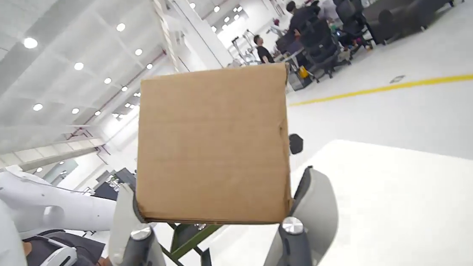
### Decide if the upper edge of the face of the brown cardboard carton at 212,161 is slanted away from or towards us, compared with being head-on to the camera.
Away from us.

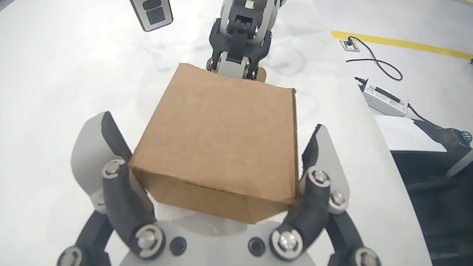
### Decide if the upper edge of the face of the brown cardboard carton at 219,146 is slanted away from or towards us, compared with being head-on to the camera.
Away from us.

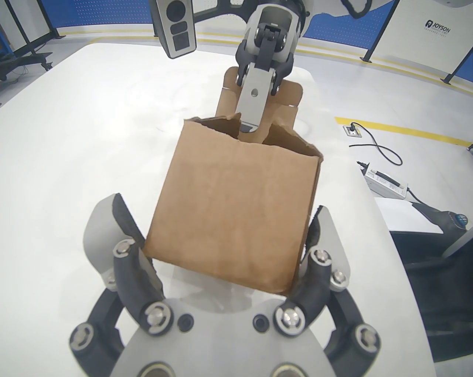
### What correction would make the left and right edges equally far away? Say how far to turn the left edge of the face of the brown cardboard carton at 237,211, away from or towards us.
Turn it 2° away from us.

